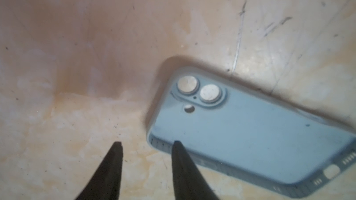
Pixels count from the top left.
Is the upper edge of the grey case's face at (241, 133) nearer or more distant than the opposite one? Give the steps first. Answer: Normal (right, down, forward): (0.06, 0.58, -0.81)
Result: nearer
